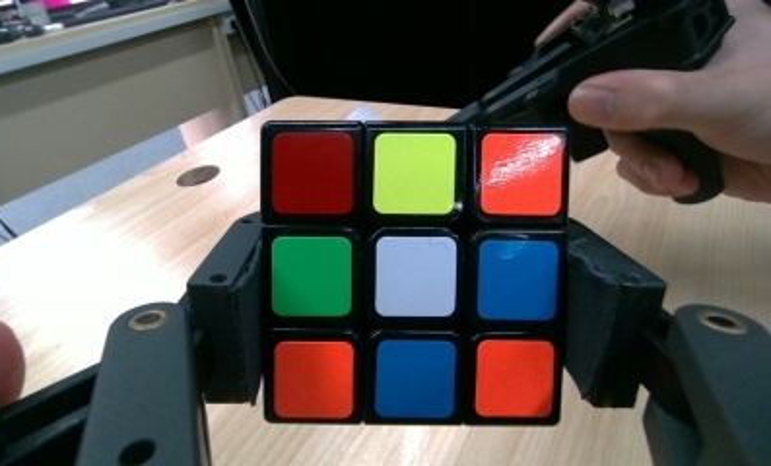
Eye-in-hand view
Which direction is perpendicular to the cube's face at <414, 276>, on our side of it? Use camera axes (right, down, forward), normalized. [0.04, 0.04, -1.00]
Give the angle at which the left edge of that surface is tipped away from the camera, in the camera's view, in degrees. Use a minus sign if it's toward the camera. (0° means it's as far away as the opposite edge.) -6
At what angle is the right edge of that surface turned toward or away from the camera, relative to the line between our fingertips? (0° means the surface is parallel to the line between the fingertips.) 2° toward the camera.
